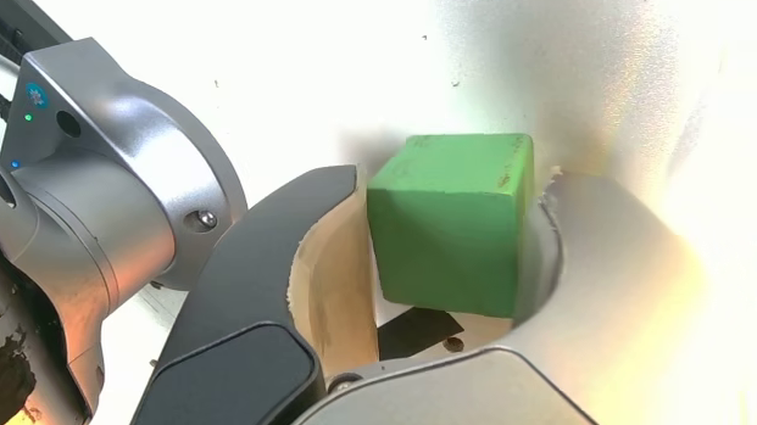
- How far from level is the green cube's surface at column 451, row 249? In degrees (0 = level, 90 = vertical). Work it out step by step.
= Normal (right, down, forward): [-0.31, 0.41, -0.86]
Up: [-0.36, 0.48, -0.80]
Result: 6°
